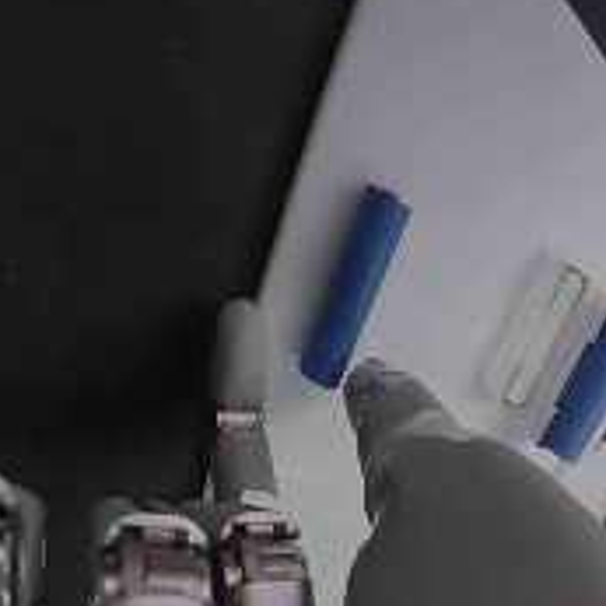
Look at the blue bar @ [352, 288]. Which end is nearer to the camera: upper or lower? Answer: the upper end
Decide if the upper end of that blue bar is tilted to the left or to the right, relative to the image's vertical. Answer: to the right
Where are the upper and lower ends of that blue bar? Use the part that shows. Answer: [391, 191] and [313, 384]
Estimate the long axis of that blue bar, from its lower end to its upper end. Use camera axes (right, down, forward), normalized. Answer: [0.40, -0.88, -0.27]
